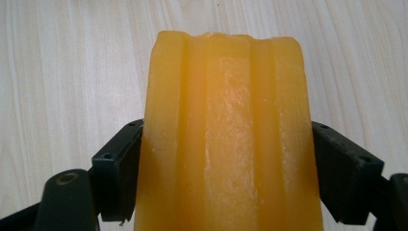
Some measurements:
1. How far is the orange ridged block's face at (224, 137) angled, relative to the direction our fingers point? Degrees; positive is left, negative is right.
1
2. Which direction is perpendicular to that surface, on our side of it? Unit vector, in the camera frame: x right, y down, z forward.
[-0.01, -0.21, -0.98]
